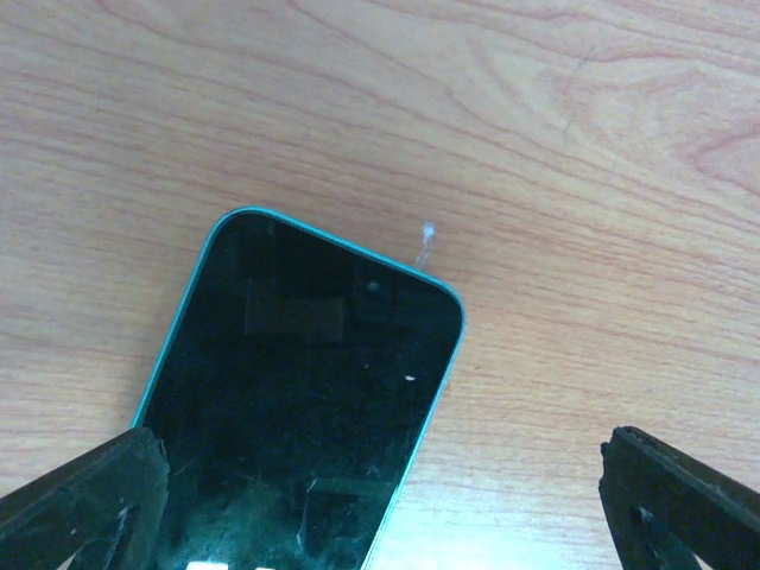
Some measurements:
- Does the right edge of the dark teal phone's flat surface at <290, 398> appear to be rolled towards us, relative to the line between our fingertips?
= no
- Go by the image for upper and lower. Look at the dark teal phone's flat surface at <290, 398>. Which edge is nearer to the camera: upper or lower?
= the upper edge
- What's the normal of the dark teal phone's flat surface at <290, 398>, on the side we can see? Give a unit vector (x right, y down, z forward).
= x=0.20, y=0.07, z=-0.98
